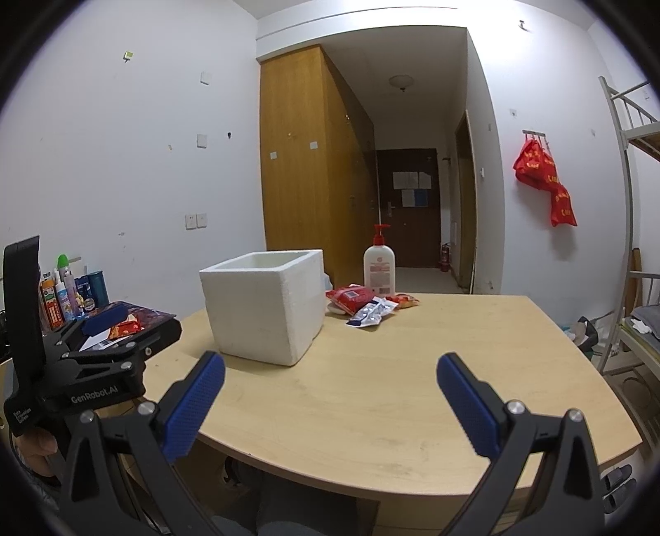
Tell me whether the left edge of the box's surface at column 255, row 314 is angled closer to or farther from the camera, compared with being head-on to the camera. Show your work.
Normal (right, down, forward): x=-0.30, y=0.23, z=-0.93
Result: farther
